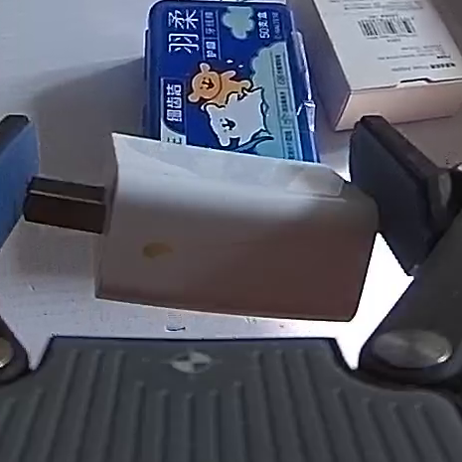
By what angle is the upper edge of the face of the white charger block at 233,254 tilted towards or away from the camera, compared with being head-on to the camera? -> 31 degrees towards
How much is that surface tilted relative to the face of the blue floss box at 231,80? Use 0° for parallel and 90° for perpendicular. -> 57 degrees
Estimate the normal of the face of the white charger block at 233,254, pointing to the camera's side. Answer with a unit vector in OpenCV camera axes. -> x=0.04, y=0.49, z=-0.87
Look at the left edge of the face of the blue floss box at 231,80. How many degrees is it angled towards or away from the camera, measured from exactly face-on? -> 8 degrees towards
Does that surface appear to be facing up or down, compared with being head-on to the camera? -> up
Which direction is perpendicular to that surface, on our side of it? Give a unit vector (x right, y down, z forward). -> x=0.11, y=-0.46, z=-0.88
